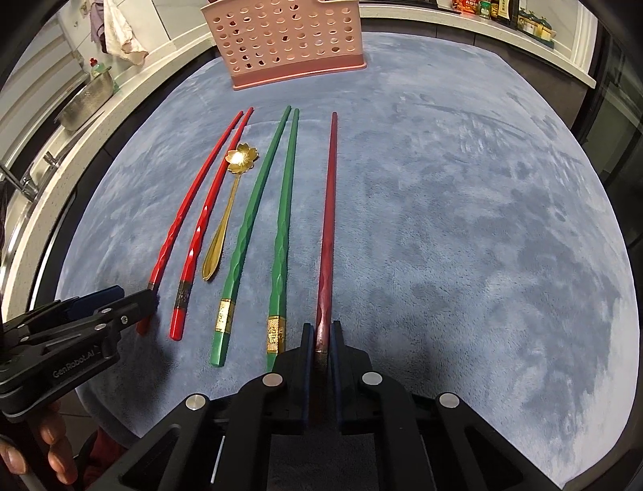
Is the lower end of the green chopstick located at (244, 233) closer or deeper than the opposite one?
Closer.

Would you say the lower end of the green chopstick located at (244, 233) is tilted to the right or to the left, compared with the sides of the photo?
Left.

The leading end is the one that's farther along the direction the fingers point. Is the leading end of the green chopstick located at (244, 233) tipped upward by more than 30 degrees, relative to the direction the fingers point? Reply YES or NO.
YES

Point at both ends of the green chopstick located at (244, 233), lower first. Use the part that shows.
(216, 366) and (289, 105)

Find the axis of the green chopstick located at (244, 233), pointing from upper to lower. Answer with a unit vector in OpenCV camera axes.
x=-0.11, y=0.88, z=-0.47

